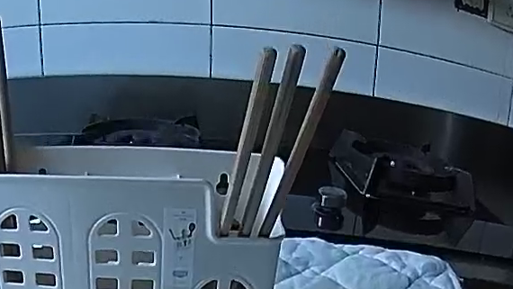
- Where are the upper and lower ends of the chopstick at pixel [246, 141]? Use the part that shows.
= [269, 47] and [221, 236]
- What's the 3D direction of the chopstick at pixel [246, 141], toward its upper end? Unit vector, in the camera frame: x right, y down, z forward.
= [0.22, -0.73, -0.65]
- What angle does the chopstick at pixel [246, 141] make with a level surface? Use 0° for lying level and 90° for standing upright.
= 62°
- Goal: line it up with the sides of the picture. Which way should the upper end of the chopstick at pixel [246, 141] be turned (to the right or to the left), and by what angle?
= Turn it to the left by 14°
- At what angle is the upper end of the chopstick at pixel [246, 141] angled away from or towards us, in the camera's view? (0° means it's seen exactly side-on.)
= Towards us by 42°
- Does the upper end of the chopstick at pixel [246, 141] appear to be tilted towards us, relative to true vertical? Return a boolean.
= True
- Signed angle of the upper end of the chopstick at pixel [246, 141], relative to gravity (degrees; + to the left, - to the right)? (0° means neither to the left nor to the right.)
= -9
